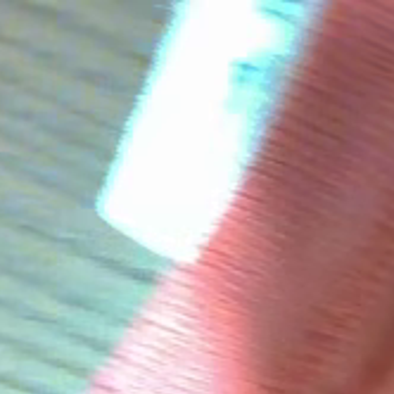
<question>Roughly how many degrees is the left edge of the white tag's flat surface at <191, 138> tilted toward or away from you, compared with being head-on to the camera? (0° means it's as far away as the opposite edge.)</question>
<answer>21 degrees away</answer>
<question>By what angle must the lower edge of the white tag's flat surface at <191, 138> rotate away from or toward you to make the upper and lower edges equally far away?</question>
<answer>Turn it 6 degrees toward me</answer>
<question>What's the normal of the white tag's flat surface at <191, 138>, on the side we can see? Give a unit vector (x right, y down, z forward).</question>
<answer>(-0.36, 0.16, -0.92)</answer>
